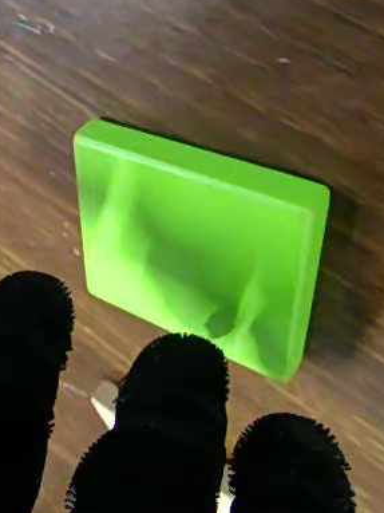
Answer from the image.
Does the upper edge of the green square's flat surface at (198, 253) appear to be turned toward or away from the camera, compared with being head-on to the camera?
toward the camera
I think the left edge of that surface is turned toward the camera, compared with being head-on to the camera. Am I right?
no
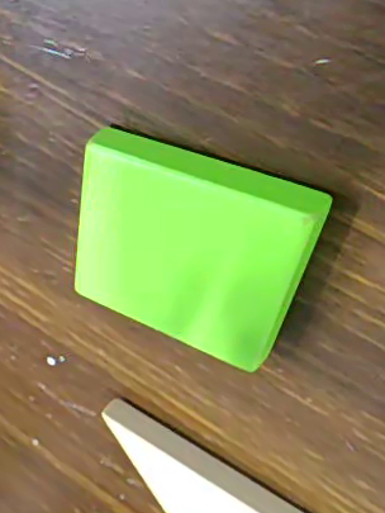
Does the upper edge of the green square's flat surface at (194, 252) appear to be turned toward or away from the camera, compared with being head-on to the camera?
toward the camera
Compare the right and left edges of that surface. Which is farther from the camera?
the left edge
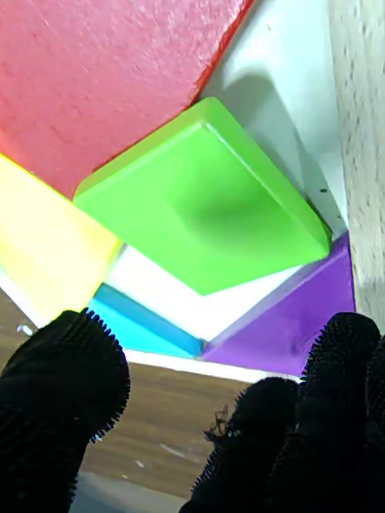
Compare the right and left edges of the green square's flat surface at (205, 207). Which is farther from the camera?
the left edge
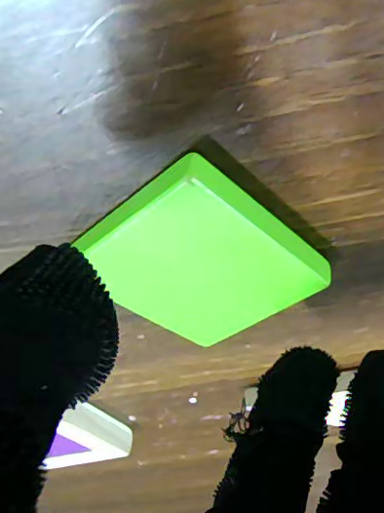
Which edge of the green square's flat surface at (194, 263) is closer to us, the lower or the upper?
the upper edge
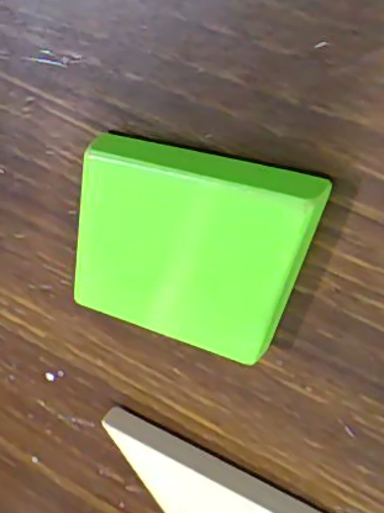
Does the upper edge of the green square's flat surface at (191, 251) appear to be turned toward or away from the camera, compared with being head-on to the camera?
toward the camera
